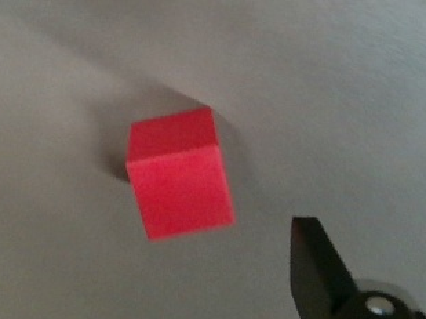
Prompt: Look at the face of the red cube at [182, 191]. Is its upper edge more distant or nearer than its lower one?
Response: Nearer

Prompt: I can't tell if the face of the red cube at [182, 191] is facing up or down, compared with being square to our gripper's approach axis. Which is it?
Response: Down

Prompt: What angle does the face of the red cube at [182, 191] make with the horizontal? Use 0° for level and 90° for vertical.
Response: 0°

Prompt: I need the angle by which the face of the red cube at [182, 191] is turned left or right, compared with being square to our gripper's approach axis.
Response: 0°

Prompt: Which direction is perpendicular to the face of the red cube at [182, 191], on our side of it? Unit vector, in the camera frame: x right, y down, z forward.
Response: (0.08, 0.47, -0.88)

